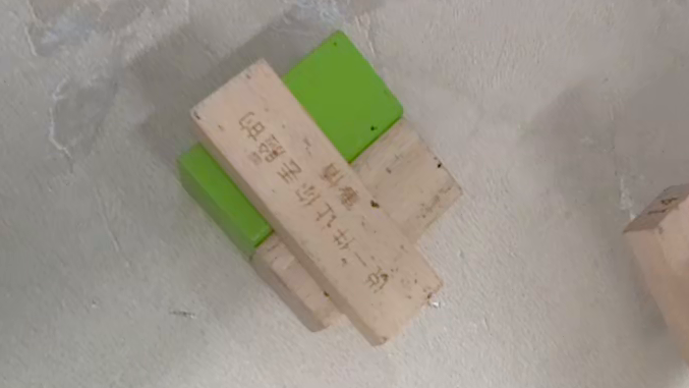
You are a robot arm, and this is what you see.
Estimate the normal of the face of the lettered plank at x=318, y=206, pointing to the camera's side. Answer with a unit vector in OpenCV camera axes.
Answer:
x=0.17, y=-0.22, z=-0.96
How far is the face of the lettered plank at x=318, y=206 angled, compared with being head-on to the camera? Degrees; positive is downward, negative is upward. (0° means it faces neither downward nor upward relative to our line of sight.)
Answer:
-12
